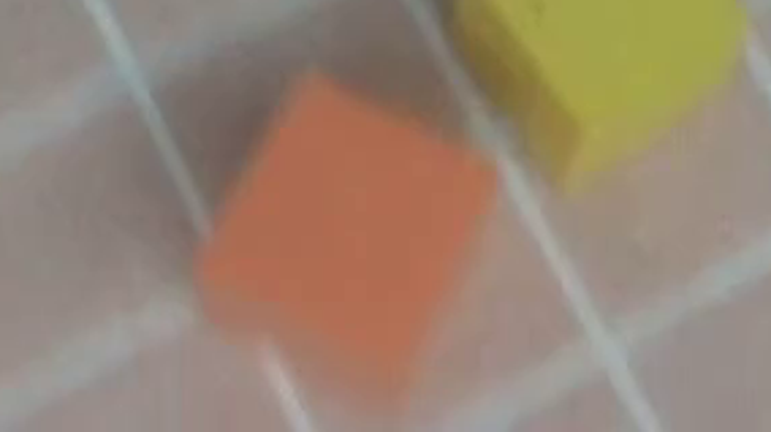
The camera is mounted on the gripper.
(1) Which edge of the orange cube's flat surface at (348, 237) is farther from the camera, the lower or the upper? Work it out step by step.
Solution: Normal (right, down, forward): x=0.11, y=-0.22, z=-0.97
Result: Upper
